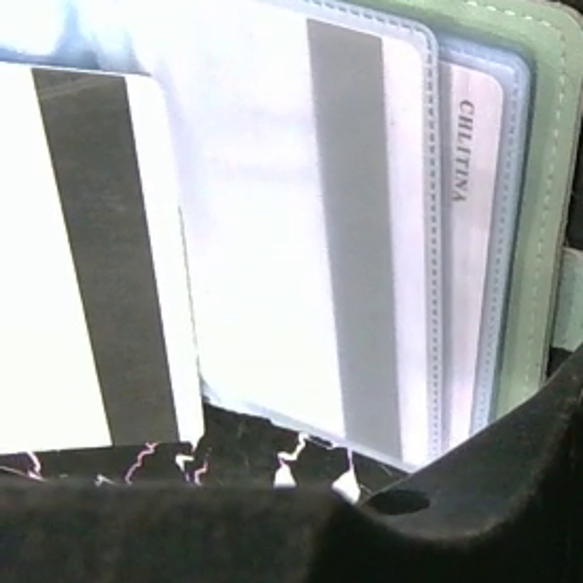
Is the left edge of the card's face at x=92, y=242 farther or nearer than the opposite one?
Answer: Farther.
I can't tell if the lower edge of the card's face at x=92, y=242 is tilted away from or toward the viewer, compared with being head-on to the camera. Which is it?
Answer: Away.
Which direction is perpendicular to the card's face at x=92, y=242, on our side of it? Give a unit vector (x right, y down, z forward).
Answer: (-0.30, 0.58, -0.76)
